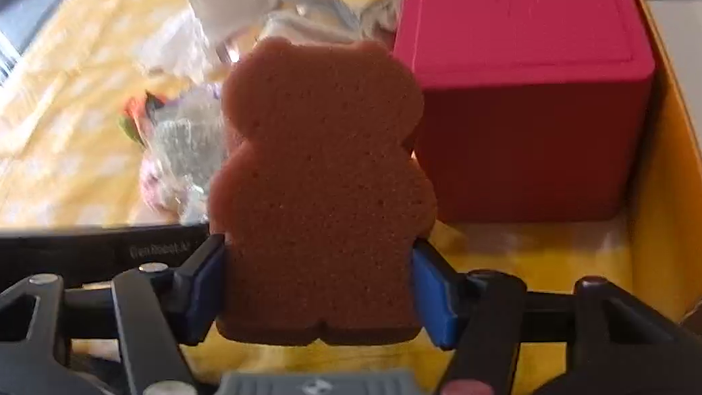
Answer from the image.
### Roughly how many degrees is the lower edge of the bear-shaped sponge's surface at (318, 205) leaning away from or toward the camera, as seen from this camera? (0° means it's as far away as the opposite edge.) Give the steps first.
Normal (right, down, forward): x=0.02, y=-0.05, z=-1.00
Result: Toward the camera by 2°

